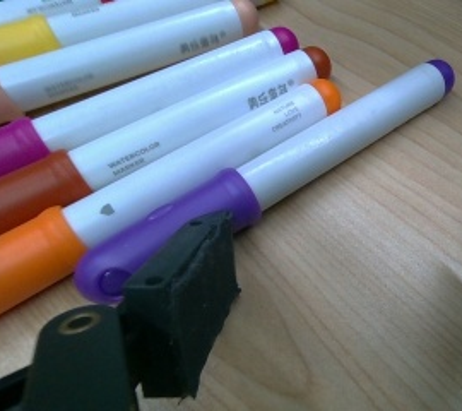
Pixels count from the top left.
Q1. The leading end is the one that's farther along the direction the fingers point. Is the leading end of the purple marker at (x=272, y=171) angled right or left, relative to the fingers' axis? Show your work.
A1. Ends: right (x=454, y=75); left (x=71, y=278)
Axis, left to right (right, down, forward): (0.86, -0.48, 0.16)
Fingers: (0.24, -0.31, 0.92)
Result: right

